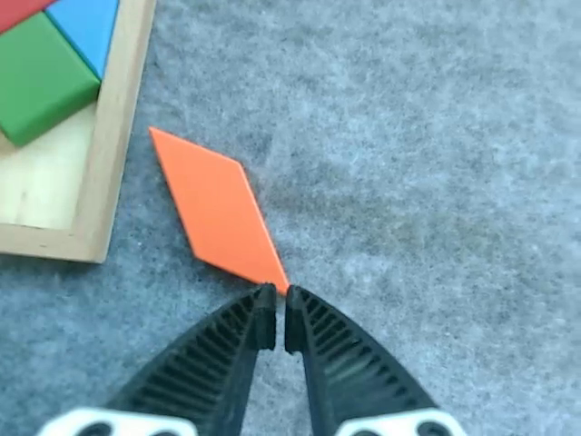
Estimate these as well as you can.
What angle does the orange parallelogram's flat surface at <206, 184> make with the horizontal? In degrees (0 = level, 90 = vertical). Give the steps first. Normal (right, down, forward): [0.02, -0.17, -0.99]
Up: [0.07, -0.20, -0.98]
Result: 3°
